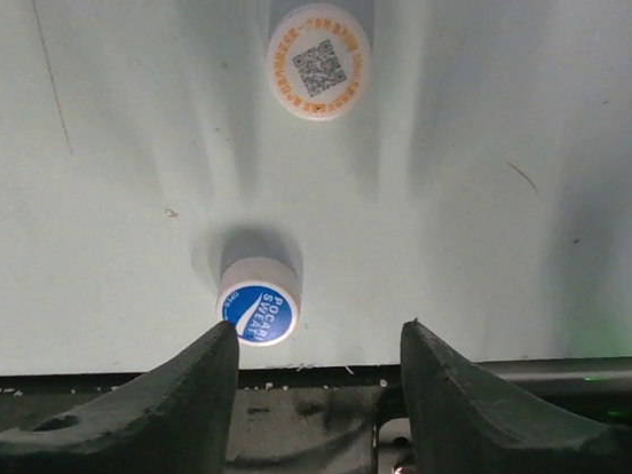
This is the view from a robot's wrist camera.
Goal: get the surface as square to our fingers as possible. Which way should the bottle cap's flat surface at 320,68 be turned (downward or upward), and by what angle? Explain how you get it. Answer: Normal (right, down, forward): x=-0.05, y=0.38, z=-0.92
Fingers: x=0.01, y=-0.72, z=0.69
Result: Turn it 24 degrees downward
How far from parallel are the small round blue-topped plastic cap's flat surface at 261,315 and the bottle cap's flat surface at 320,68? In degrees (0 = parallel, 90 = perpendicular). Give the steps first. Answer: Normal (right, down, forward): x=-0.02, y=0.33, z=-0.94
Other normal: x=-0.05, y=0.38, z=-0.92
Result: 3 degrees
